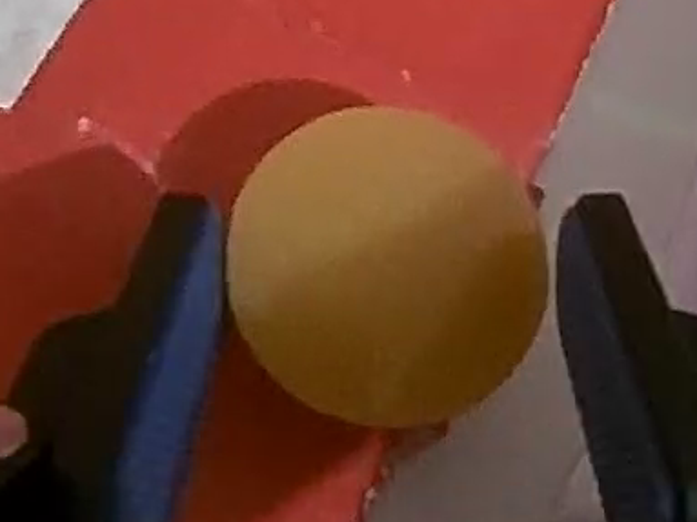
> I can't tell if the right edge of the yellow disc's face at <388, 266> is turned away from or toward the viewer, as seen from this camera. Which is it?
Away.
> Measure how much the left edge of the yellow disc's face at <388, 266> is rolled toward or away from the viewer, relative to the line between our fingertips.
Toward by 10°.
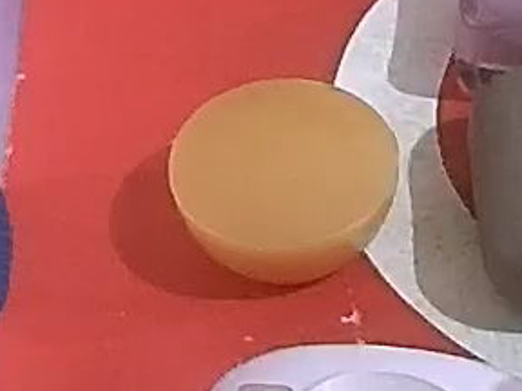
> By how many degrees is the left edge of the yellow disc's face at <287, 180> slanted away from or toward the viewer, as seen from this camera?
Away by 1°.
